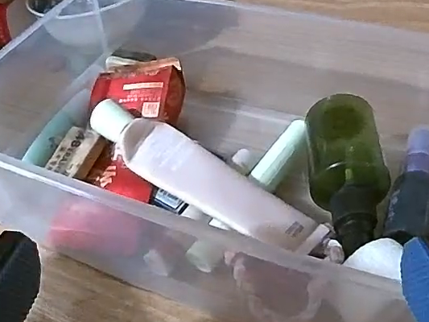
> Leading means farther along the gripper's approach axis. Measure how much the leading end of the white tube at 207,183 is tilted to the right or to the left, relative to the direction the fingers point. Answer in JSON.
{"direction": "left", "degrees": 55}
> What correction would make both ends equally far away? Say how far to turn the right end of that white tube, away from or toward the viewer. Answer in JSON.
{"turn": "away", "degrees": 25}
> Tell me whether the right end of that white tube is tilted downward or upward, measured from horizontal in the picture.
Down.
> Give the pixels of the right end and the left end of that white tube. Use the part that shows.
323,252 and 93,111
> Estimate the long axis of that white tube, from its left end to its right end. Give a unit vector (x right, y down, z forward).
x=0.79, y=0.46, z=-0.41
